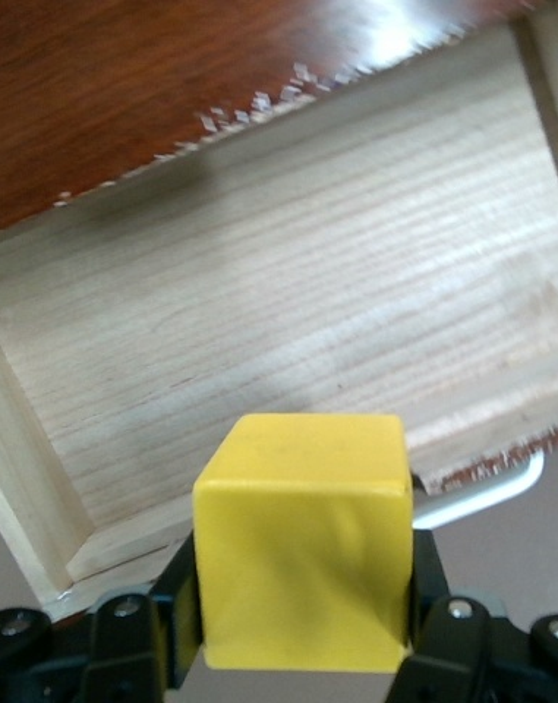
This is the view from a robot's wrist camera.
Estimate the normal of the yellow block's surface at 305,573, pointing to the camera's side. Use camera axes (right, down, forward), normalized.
[-0.17, 0.23, -0.96]
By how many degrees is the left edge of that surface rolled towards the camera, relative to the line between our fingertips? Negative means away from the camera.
-3
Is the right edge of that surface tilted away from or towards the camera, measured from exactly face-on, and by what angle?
towards the camera by 8°
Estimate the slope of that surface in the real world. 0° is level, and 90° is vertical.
7°
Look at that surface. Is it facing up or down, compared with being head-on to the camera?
down
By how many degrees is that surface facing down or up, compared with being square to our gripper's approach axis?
down by 7°
